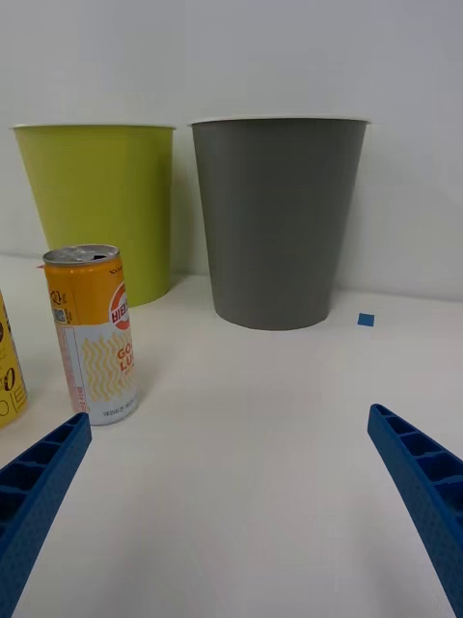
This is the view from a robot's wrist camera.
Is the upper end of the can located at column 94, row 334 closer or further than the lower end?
Closer
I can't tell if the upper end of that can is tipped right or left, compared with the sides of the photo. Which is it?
Left
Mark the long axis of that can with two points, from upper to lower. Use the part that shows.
column 80, row 245 and column 108, row 423
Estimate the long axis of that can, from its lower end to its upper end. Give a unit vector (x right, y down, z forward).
x=0.00, y=-0.92, z=-0.39
